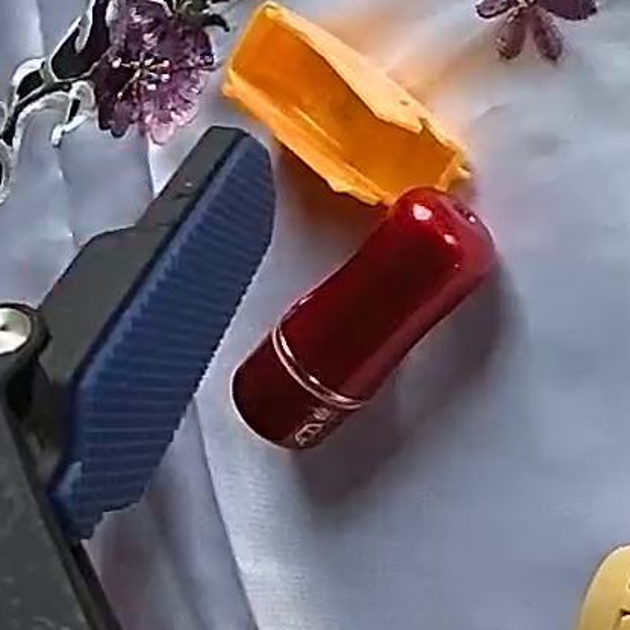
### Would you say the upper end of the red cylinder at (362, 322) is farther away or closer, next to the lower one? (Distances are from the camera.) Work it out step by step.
Ends: upper (470, 210); lower (254, 431)
Axis, lower to upper (right, down, forward): x=0.63, y=-0.67, z=-0.38
Result: Closer.

